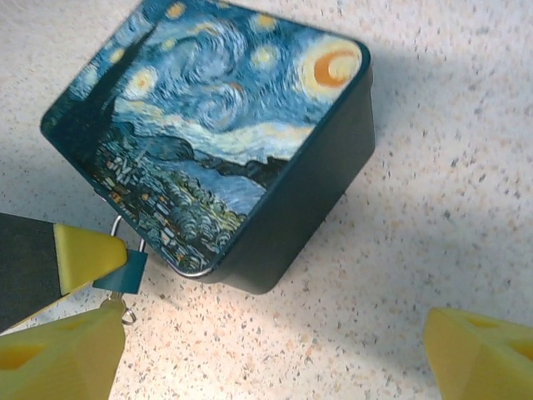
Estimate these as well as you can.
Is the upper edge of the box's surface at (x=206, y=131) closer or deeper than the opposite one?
Deeper.

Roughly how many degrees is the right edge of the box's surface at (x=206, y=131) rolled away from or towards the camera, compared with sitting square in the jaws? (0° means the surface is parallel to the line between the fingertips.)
Towards by 19°.

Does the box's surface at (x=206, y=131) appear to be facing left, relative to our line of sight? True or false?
True.

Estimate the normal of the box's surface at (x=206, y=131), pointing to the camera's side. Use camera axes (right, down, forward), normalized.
x=-0.34, y=-0.33, z=-0.88

